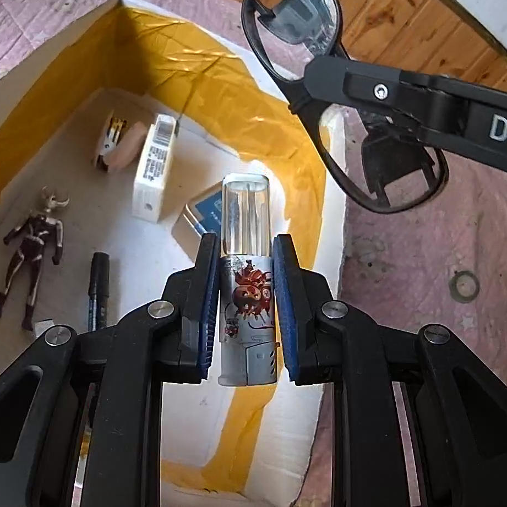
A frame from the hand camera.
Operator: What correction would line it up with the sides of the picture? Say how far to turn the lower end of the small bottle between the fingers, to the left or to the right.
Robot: Turn it left by 1°
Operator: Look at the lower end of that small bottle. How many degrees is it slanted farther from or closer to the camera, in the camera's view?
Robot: Closer by 10°
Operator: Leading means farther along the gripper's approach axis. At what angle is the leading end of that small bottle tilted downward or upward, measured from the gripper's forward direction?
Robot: Up by 44°
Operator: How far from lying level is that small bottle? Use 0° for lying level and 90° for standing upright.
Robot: 7°
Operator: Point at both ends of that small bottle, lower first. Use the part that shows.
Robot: (x=247, y=385) and (x=244, y=173)
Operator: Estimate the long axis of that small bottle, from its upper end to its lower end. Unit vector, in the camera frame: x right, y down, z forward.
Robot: (0.02, 0.97, -0.24)
